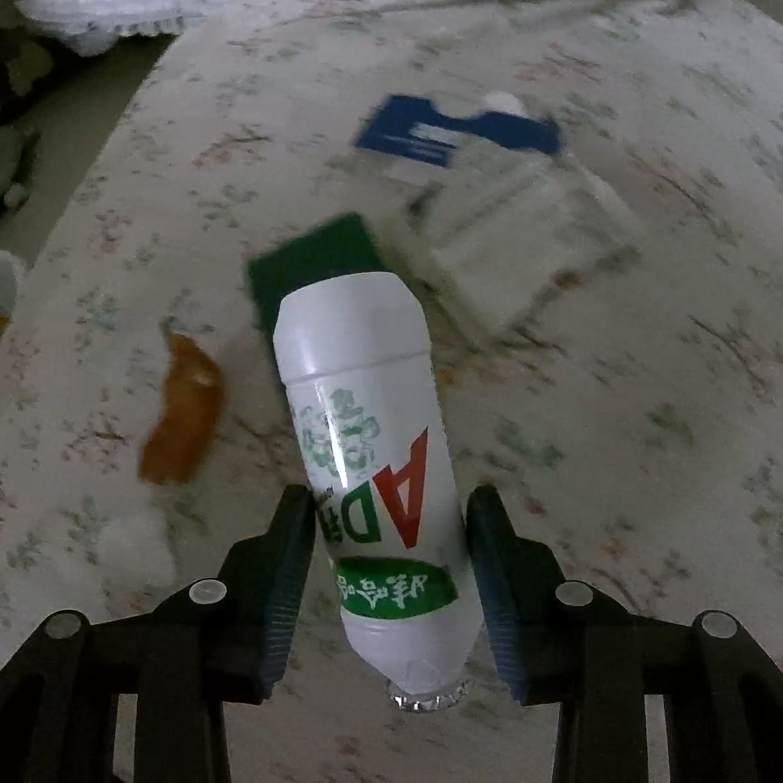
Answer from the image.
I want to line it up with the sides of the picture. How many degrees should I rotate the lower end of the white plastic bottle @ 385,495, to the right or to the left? Turn it left by 14 degrees
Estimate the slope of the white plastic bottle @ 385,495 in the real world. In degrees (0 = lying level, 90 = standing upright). 22 degrees
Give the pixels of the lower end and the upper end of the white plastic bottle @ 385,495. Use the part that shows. 442,708 and 333,277
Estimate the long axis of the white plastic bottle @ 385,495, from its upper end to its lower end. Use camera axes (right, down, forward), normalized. (0.23, 0.97, 0.04)
